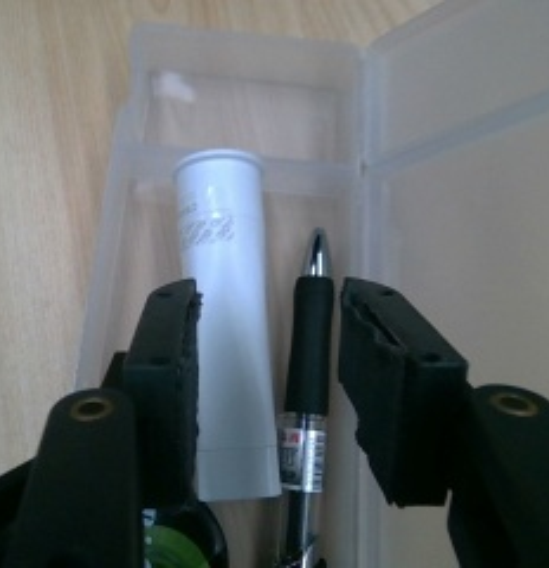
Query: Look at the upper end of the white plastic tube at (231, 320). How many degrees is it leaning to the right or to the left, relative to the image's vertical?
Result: To the left by 6°.
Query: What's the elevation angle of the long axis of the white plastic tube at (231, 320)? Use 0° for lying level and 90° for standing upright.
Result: 5°.
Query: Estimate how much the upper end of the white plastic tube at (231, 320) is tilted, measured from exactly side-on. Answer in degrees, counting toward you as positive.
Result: -6
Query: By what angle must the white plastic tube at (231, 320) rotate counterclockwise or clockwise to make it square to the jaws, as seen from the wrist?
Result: Turn it clockwise by 7°.
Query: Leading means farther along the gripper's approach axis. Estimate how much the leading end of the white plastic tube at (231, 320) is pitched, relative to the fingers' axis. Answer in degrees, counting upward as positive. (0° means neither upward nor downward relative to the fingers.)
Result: 63
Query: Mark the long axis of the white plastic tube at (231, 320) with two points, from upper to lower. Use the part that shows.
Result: (213, 150) and (249, 497)
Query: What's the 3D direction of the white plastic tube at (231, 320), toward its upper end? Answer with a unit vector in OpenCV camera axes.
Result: x=-0.12, y=-0.98, z=0.15
